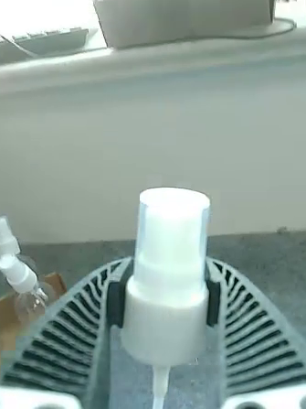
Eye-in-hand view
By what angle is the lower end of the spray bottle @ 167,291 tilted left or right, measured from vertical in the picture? 5 deg left
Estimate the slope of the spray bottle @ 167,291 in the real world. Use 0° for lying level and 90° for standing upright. 60 deg
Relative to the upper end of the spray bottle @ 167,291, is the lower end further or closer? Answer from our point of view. Further
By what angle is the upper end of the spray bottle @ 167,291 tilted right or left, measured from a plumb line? 22 deg right
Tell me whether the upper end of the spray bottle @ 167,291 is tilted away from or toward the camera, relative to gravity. Away
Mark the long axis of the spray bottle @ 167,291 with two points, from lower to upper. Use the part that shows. 157,408 and 176,188
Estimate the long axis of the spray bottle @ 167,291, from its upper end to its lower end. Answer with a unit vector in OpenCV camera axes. (-0.08, 0.99, 0.14)
